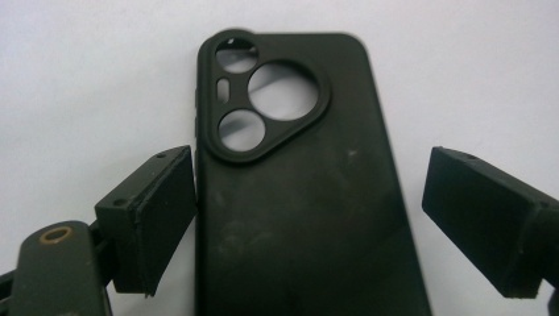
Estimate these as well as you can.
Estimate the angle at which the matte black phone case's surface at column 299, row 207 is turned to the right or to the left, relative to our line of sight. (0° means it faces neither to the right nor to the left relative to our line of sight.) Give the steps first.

Normal (right, down, forward): [0.04, -0.34, -0.94]
Result: 6 deg right

